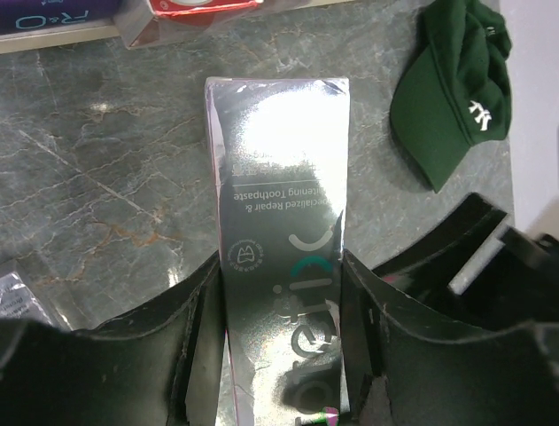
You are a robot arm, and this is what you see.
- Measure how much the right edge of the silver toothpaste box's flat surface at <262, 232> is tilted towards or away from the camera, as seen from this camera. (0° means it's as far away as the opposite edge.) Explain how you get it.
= Normal (right, down, forward): [0.19, 0.26, -0.95]
Result: 9 deg away from the camera
